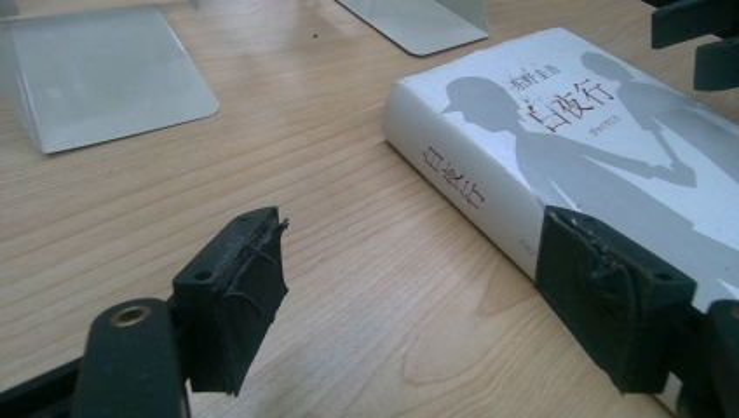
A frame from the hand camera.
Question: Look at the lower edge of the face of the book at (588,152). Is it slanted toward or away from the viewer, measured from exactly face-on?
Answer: toward the viewer

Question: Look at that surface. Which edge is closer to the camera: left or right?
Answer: the left edge

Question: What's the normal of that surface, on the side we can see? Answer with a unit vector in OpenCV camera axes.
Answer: x=0.13, y=-0.61, z=-0.78

